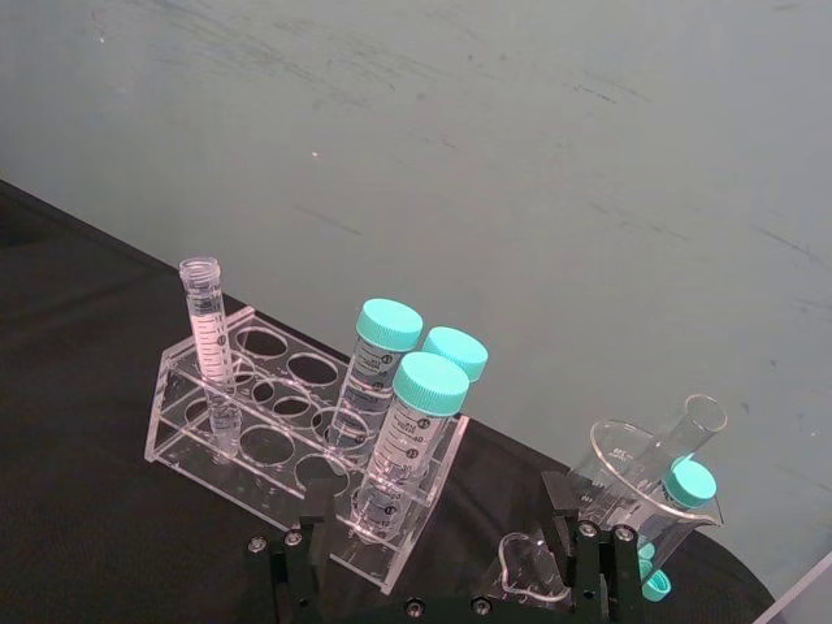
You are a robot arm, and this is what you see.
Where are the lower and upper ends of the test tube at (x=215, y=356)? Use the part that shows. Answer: (x=230, y=455) and (x=199, y=257)
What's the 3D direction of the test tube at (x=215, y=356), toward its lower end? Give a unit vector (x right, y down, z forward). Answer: x=0.00, y=0.94, z=0.35
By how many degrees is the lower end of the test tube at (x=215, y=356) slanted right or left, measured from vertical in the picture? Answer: 9 degrees right.
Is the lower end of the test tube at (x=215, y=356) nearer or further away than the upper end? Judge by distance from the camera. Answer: Further away.
